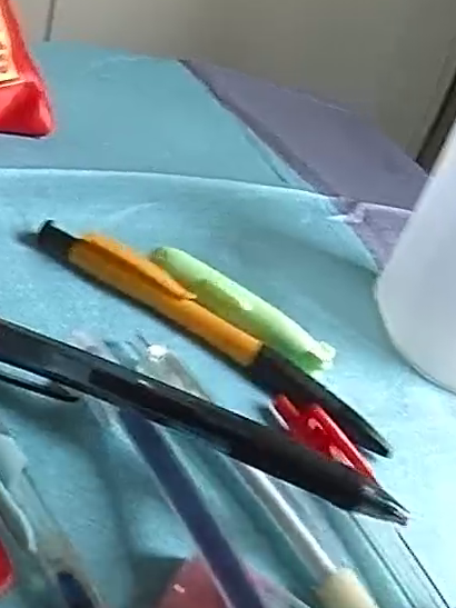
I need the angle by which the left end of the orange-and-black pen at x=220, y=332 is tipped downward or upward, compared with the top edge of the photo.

Up by 33 degrees

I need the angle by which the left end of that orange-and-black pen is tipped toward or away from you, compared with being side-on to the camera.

Away by 6 degrees

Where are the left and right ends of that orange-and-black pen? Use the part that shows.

x=41, y=227 and x=387, y=454

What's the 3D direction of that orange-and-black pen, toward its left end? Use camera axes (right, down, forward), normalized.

(-0.85, -0.52, 0.11)

